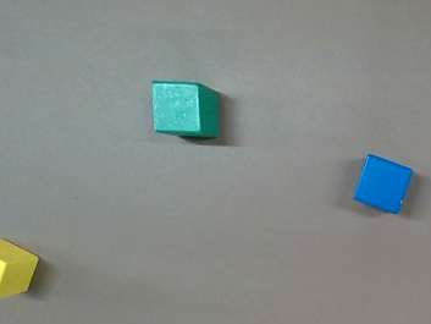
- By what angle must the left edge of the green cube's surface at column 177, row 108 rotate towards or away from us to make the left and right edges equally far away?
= Turn it 22 degrees towards us
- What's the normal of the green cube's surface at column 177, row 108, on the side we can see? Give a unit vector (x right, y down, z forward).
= (-0.32, -0.01, -0.95)
